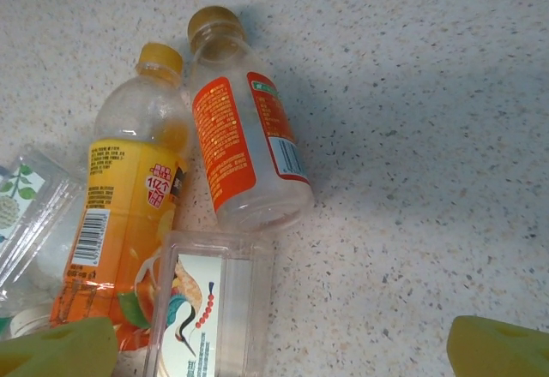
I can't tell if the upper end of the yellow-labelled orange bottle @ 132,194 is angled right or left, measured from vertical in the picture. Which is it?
right
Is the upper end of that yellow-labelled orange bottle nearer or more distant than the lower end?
more distant
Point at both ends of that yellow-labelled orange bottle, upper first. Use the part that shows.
167,46 and 97,348
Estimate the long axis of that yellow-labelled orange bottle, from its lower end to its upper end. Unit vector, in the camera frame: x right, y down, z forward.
x=0.10, y=-0.94, z=0.33
